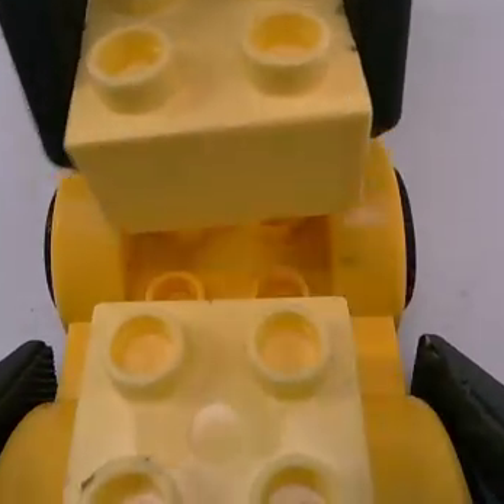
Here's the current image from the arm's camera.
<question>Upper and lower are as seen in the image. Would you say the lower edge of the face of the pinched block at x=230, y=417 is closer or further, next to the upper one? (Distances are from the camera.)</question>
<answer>Closer</answer>
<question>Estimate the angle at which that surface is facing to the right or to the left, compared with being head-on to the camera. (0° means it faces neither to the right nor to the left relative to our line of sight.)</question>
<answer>3 degrees left</answer>
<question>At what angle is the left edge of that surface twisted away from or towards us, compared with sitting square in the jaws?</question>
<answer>2 degrees away</answer>
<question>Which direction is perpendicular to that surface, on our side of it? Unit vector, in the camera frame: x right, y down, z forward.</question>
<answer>(-0.02, -0.47, -0.88)</answer>
